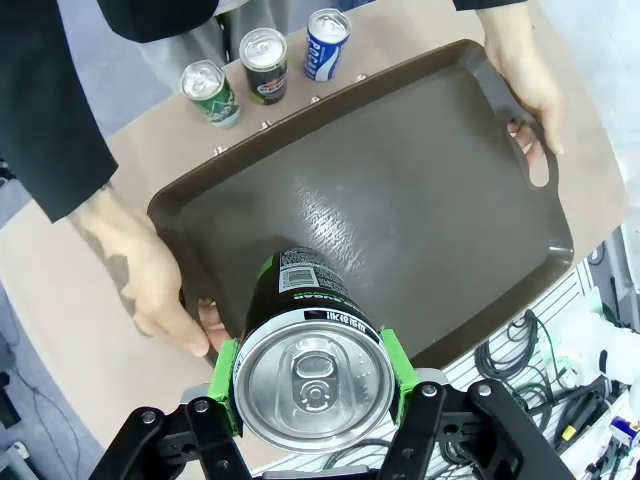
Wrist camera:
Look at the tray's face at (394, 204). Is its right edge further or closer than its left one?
further
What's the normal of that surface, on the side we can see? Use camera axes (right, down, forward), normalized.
(0.09, 0.07, -0.99)
